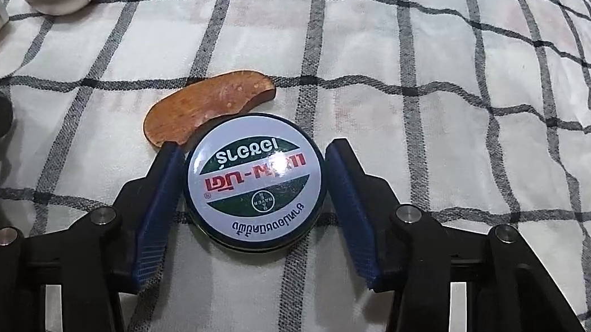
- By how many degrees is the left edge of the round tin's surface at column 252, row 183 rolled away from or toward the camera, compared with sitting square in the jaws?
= 0 degrees
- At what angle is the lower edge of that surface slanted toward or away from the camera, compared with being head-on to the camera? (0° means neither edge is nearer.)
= 16 degrees toward the camera
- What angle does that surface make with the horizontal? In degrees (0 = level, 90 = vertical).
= 0 degrees
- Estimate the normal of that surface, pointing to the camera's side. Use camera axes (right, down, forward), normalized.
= x=0.11, y=-0.33, z=-0.94
